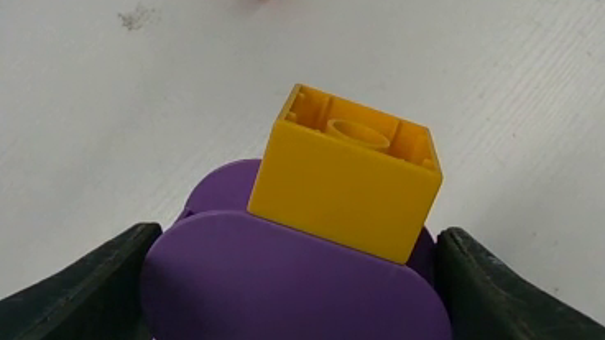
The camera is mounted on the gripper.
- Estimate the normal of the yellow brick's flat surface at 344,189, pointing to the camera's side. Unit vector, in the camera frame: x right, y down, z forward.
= [-0.13, 0.32, -0.94]
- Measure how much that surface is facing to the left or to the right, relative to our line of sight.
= left by 4 degrees
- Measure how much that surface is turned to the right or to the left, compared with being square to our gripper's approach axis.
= left by 7 degrees
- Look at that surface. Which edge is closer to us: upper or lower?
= upper
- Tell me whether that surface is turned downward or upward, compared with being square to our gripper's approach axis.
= up
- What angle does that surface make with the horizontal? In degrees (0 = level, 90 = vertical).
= 30 degrees
